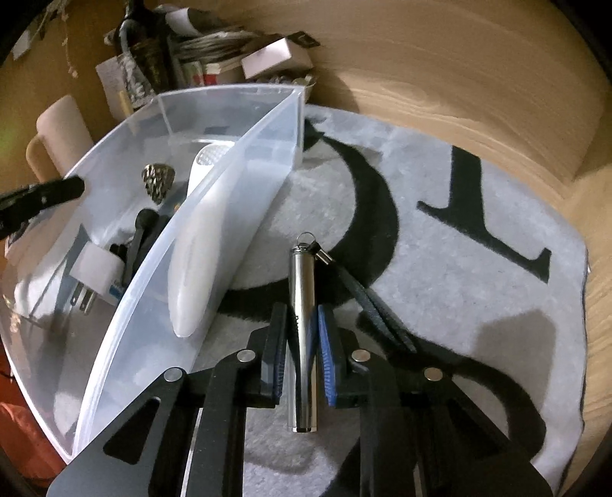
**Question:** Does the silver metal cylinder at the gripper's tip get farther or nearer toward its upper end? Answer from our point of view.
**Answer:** Farther

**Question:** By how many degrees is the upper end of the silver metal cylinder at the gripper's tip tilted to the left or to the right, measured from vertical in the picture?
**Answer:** 0°

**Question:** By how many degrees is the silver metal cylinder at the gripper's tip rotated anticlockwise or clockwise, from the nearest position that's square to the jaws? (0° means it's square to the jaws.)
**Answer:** 0°

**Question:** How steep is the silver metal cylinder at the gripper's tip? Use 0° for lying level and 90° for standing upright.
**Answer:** 4°

